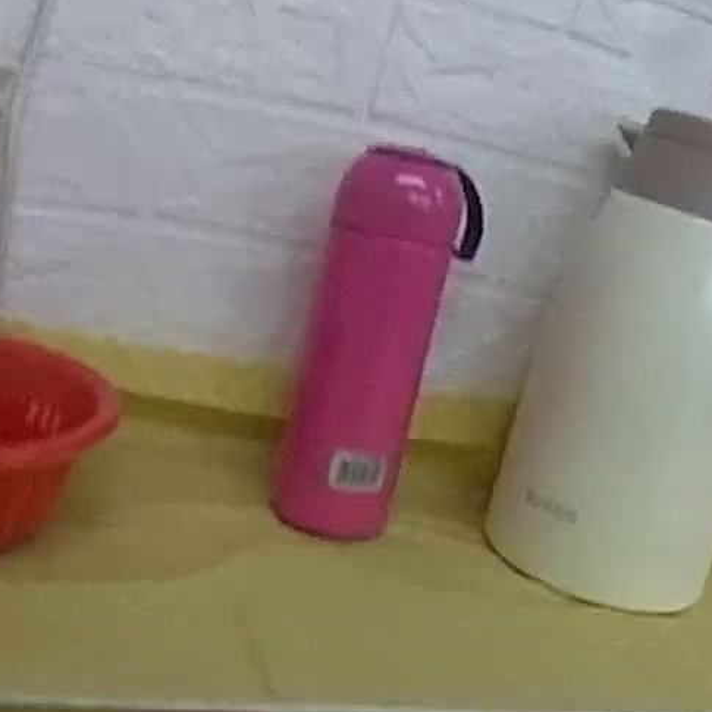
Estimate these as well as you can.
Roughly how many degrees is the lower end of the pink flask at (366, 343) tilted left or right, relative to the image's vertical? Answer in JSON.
{"direction": "left", "degrees": 14}
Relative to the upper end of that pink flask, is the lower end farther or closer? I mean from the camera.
Farther
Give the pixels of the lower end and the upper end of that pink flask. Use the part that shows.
(319, 538) and (415, 149)
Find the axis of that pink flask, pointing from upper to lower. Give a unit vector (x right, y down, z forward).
[-0.23, 0.96, 0.17]
